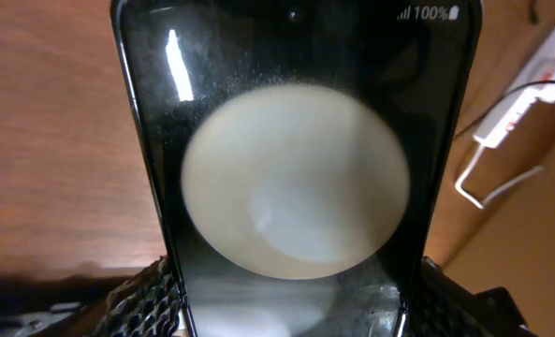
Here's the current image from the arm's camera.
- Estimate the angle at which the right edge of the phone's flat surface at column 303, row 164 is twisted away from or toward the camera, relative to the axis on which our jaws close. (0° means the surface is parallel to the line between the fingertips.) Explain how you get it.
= Normal (right, down, forward): (-0.06, 0.41, -0.91)
Line between the fingertips: (1.00, 0.01, -0.07)
Result: 1 degree away.
